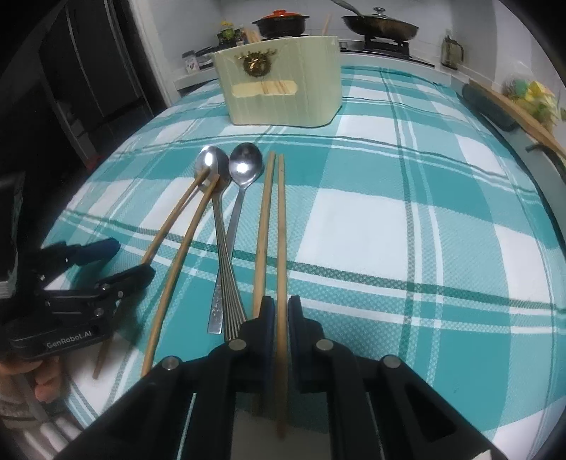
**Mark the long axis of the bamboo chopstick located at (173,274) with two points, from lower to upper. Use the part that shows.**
(144,377) and (217,174)

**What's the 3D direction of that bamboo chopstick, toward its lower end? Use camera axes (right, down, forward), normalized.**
x=-0.13, y=0.79, z=-0.59

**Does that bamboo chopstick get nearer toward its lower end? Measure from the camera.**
yes

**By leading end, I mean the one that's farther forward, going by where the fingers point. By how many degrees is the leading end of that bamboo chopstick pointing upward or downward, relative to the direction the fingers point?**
42 deg up

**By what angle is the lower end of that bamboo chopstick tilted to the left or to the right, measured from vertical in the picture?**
20 deg left

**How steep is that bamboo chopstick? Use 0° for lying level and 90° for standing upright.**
0 deg

